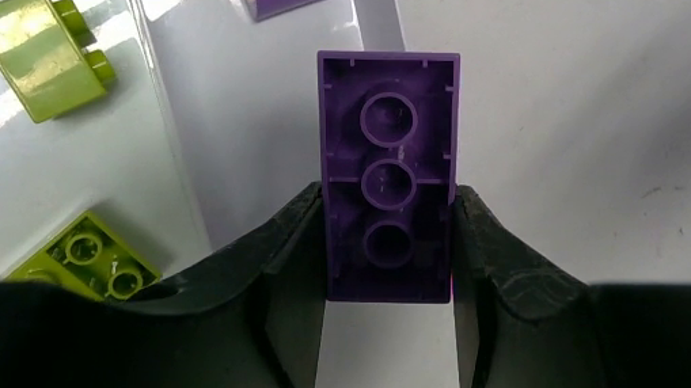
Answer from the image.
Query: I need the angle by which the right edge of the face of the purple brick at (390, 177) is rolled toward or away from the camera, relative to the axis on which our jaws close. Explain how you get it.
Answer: Normal (right, down, forward): (-0.08, 0.30, -0.95)
Line between the fingertips: (0.99, 0.01, -0.13)
Result: 3° away.
